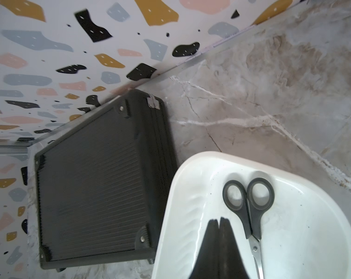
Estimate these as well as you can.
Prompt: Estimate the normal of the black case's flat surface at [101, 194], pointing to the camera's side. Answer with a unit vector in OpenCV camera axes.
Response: (-0.63, -0.04, -0.78)

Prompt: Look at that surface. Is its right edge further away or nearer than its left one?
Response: Nearer

